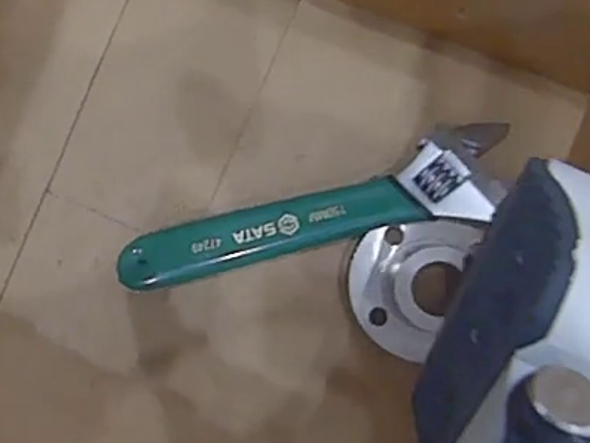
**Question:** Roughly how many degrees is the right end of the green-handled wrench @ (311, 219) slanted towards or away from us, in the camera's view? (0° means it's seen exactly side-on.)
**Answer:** 0 deg

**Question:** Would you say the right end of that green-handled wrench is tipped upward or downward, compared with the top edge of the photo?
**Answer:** up

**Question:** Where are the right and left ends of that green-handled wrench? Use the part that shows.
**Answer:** (520, 159) and (118, 275)

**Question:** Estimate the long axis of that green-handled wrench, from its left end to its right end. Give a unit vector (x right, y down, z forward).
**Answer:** x=0.96, y=-0.28, z=-0.02

